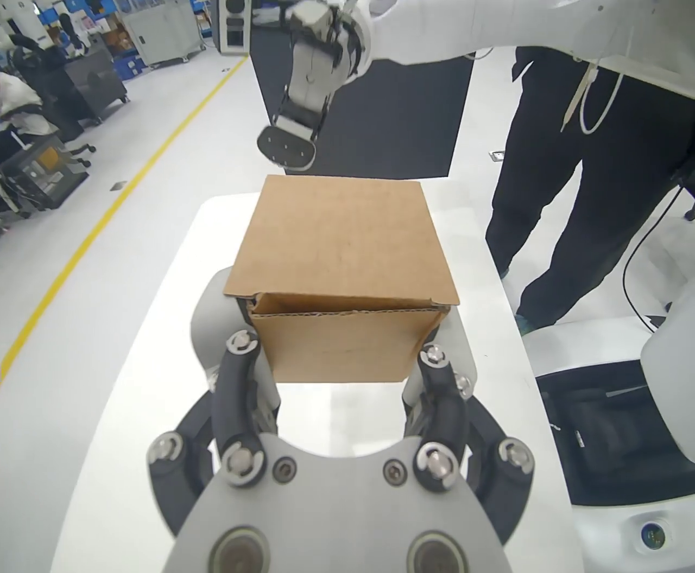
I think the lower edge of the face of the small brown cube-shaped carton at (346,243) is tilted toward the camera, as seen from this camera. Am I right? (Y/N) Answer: Y
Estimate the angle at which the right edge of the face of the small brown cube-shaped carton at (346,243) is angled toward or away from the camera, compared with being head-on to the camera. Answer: away from the camera by 5 degrees
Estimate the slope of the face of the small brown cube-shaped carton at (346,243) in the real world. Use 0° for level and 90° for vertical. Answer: 10 degrees
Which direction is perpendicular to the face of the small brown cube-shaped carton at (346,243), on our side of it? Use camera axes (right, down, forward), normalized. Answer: x=0.07, y=-0.60, z=-0.79
